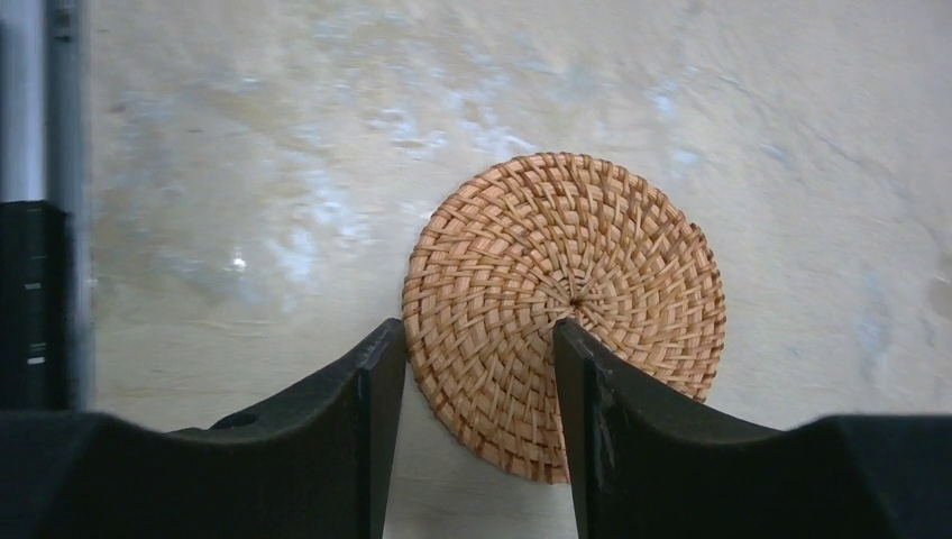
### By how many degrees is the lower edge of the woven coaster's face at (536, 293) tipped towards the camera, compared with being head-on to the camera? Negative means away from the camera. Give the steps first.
Normal (right, down, forward): (0.06, -0.14, -0.99)
Result: 5

